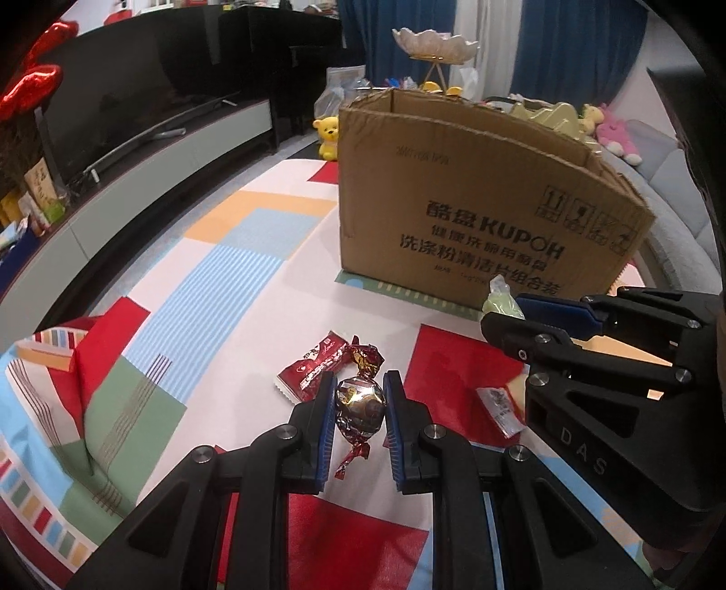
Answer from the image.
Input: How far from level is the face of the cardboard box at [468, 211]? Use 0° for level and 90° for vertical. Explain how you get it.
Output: Normal (right, down, forward): x=-0.35, y=0.71, z=-0.61
Up: x=0.01, y=-0.67, z=-0.75
Result: 88°
